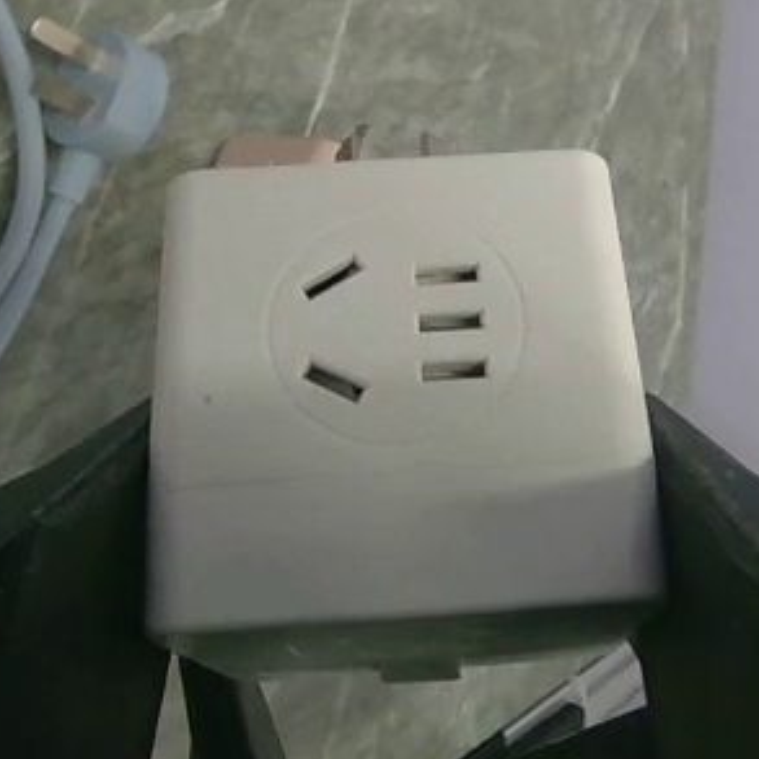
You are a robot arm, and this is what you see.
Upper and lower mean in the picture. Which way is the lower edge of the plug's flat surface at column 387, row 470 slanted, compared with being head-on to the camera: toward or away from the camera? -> toward
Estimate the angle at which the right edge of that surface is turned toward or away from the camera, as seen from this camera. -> 3 degrees toward
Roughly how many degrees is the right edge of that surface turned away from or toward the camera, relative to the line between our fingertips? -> 1 degree away
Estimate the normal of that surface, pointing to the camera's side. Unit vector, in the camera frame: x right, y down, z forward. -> x=-0.05, y=-0.29, z=-0.96
